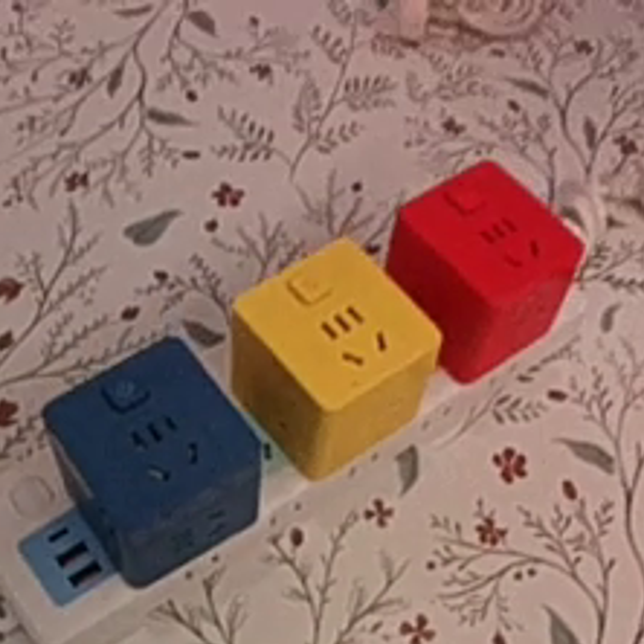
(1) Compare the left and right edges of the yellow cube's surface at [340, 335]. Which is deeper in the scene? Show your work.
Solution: Normal (right, down, forward): (0.12, -0.55, -0.82)
Result: The right edge.
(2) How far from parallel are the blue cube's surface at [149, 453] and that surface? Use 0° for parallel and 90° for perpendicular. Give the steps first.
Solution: Normal (right, down, forward): (0.09, -0.55, -0.83)
Other normal: (0.12, -0.55, -0.82)
Result: 1°.
